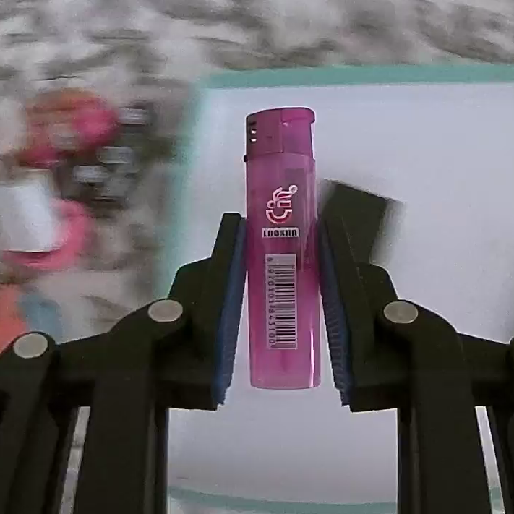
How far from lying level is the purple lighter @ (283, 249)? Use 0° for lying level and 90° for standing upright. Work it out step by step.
Ends: lower (281, 388); upper (284, 108)
Axis, upper to lower (right, down, forward): x=-0.02, y=1.00, z=0.04
Up: x=-0.16, y=-0.25, z=-0.95
Result: 17°
